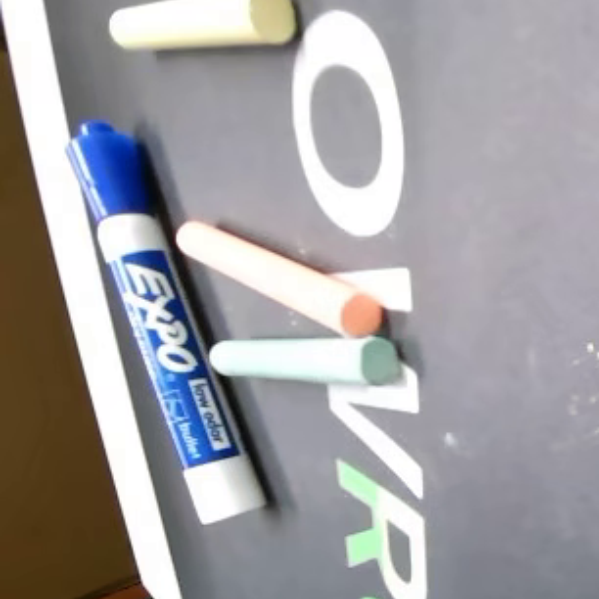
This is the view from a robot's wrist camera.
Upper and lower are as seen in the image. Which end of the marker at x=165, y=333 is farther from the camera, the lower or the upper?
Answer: Upper.
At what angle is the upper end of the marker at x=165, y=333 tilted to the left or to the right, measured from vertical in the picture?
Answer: Left by 19 degrees.
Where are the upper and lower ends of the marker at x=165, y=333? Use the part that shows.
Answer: x=94, y=121 and x=232, y=516
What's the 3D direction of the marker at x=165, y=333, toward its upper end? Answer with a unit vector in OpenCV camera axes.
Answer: (-0.26, -0.94, 0.20)
